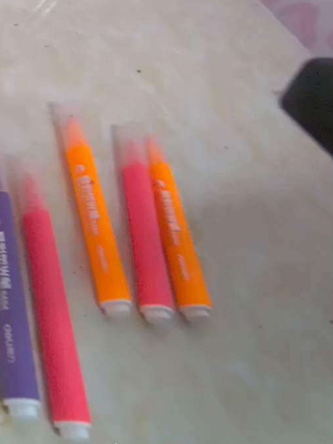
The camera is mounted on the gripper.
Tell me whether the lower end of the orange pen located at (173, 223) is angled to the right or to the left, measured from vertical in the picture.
Right

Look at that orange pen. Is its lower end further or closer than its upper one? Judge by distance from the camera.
Closer

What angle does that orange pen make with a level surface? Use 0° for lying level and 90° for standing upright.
0°

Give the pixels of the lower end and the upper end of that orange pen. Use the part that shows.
(198, 322) and (150, 135)

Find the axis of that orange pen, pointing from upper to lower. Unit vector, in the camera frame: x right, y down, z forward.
(0.14, 0.85, -0.50)

